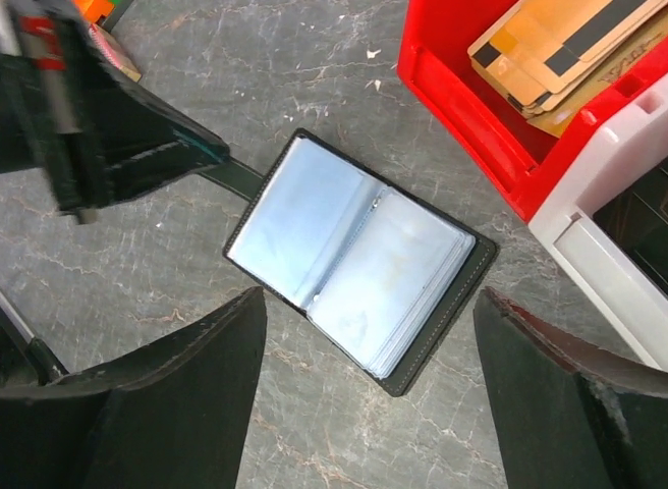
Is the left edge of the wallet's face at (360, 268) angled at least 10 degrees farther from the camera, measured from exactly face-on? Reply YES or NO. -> YES
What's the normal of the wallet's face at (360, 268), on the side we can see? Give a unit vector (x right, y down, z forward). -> x=-0.52, y=-0.17, z=-0.84
